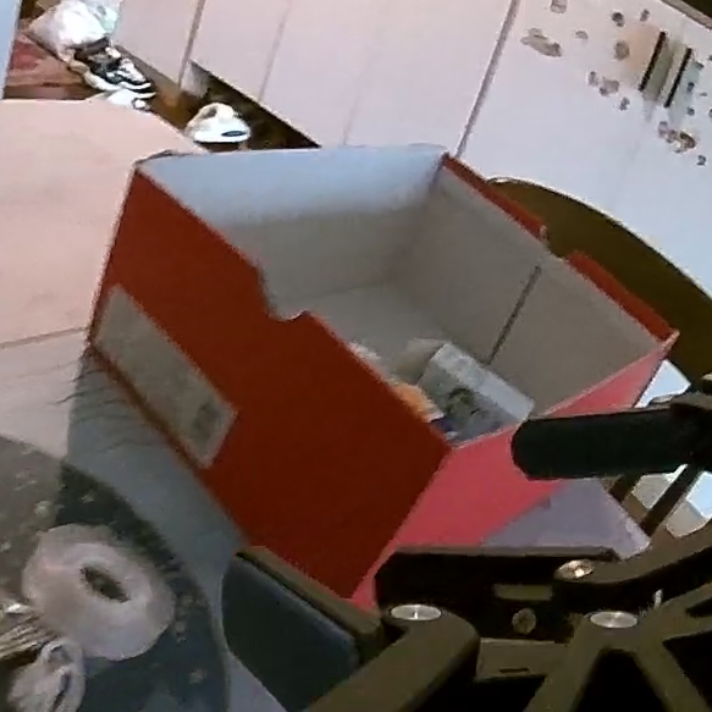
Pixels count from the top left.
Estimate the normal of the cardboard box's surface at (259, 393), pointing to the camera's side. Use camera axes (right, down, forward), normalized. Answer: [-0.61, 0.17, -0.78]
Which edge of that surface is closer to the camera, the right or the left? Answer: Right.
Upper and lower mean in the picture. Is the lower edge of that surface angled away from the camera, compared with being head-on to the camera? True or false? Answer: True.
